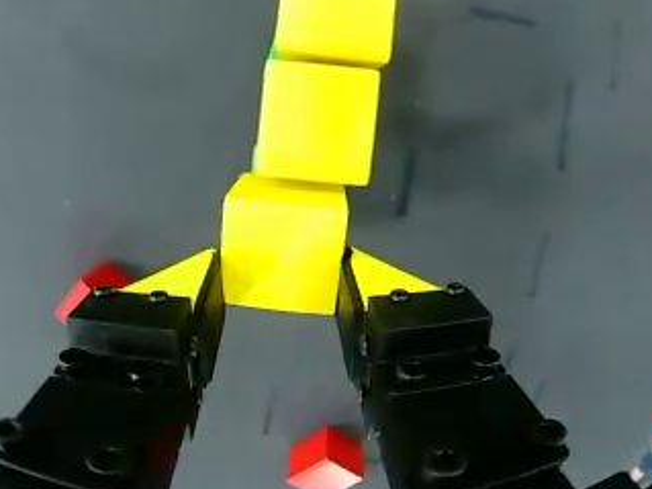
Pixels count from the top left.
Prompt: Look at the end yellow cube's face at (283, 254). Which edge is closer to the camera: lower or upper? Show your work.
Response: Normal (right, down, forward): (0.03, 0.35, -0.94)
Result: Upper

